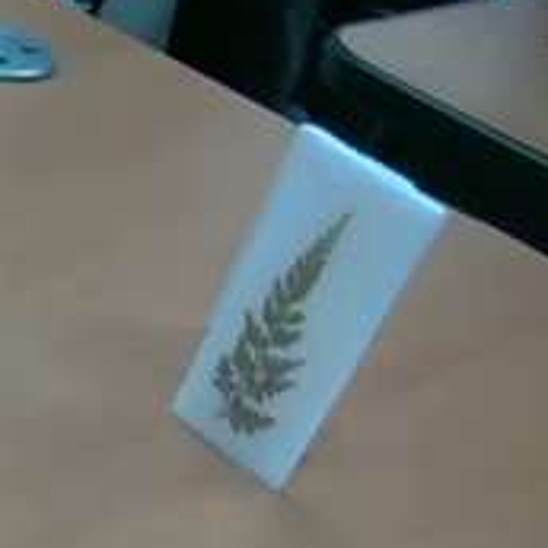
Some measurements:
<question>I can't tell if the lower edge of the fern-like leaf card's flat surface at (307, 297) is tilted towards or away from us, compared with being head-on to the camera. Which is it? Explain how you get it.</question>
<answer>Normal (right, down, forward): (-0.48, 0.13, -0.87)
Result: away from us</answer>
